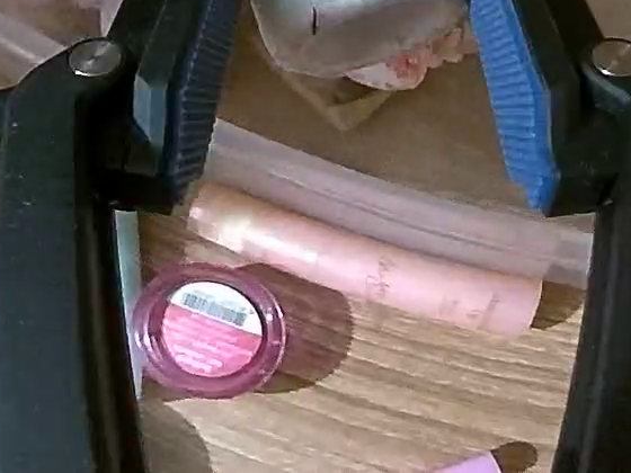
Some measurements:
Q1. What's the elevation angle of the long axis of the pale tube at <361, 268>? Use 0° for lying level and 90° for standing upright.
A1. 1°

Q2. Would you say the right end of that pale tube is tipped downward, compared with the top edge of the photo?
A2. yep

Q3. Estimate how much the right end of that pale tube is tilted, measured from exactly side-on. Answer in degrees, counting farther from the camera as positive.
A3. -6

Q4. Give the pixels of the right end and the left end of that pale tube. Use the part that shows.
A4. <535, 312> and <192, 203>

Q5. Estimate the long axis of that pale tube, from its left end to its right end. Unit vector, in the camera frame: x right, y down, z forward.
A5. [0.92, 0.35, -0.16]

